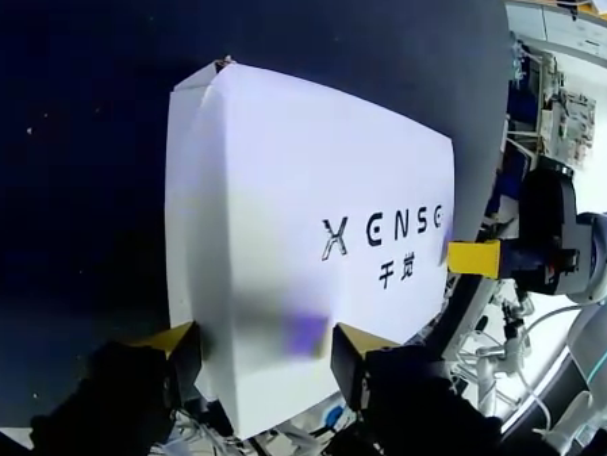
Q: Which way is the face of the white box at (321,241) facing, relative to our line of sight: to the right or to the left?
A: to the right
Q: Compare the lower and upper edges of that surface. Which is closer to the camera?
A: the upper edge
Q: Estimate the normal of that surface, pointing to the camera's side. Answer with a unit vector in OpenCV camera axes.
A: [0.67, 0.16, -0.73]
